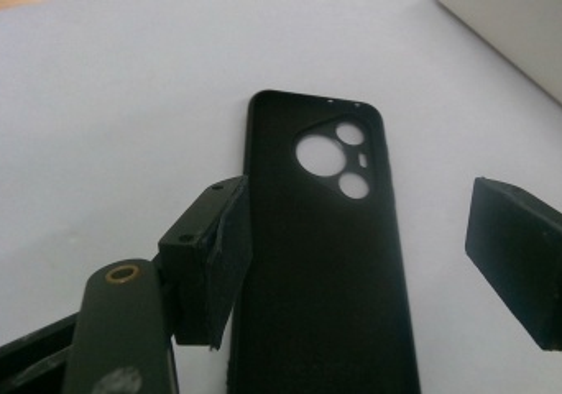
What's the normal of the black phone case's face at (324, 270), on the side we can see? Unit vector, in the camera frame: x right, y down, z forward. x=0.14, y=-0.47, z=-0.87
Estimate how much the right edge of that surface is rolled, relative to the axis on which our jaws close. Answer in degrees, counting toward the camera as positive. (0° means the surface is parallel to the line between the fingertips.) -14
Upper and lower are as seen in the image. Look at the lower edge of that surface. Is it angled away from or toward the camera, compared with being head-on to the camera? Toward
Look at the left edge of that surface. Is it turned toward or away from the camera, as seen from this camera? Toward
